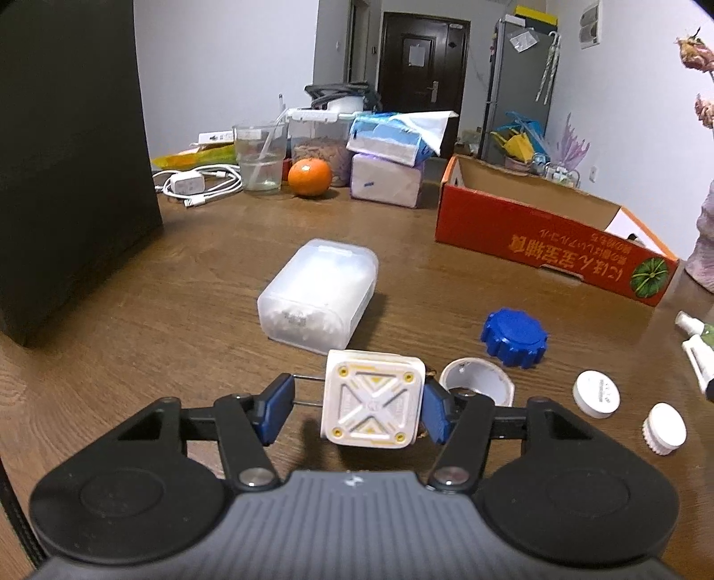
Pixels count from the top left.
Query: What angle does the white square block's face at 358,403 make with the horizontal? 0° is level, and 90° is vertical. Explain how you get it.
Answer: Normal (right, down, forward): (-0.03, -0.03, -1.00)
Up: (0.07, -0.82, -0.57)
Result: 54 deg
